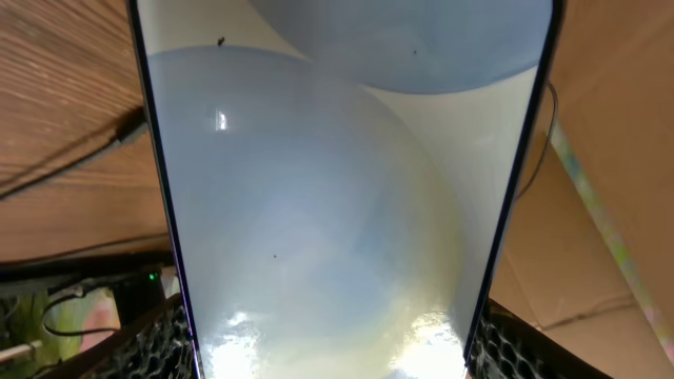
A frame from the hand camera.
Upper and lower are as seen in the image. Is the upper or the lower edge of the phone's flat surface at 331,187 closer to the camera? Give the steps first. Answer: Normal (right, down, forward): [-0.01, 0.36, -0.93]
Result: Upper.
